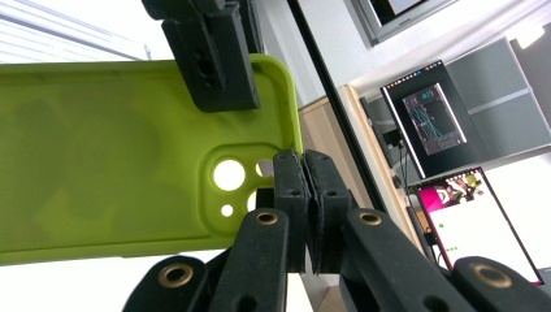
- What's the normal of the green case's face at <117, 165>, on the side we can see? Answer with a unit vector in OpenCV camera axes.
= [0.08, -0.13, -0.99]
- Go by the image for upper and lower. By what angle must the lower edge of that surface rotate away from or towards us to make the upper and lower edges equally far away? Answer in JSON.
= {"turn": "away", "degrees": 6}
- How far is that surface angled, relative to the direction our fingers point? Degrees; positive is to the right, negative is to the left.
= 5
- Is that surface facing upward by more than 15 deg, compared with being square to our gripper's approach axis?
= yes
